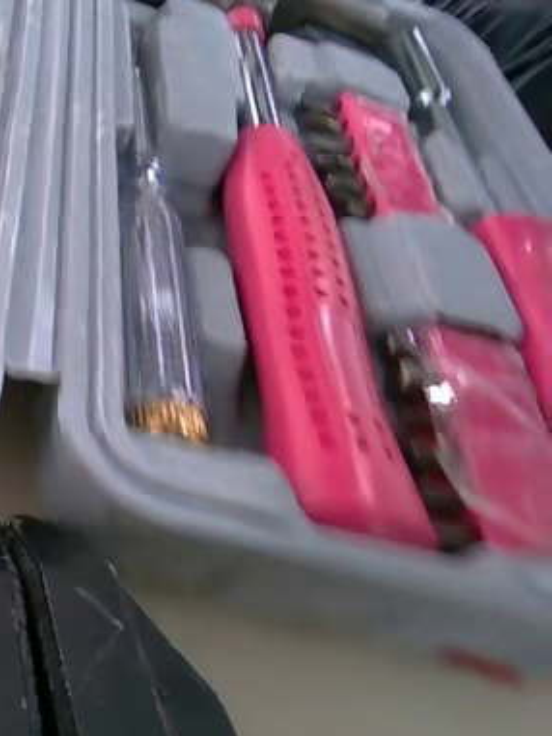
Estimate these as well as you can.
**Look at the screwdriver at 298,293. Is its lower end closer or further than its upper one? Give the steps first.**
Ends: lower 357,560; upper 233,9
Axis, upper to lower (right, down, forward): (0.14, 0.73, -0.67)
Result: closer

